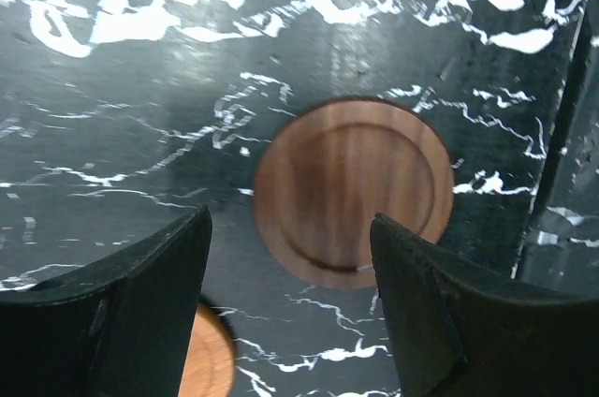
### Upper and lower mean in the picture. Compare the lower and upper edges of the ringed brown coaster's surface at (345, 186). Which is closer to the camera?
upper

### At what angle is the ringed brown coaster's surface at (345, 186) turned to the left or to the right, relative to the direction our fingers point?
5° right

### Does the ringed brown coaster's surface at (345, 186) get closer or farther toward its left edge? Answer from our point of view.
closer

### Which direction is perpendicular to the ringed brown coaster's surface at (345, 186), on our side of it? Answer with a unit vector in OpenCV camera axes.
(0.09, 0.38, -0.92)

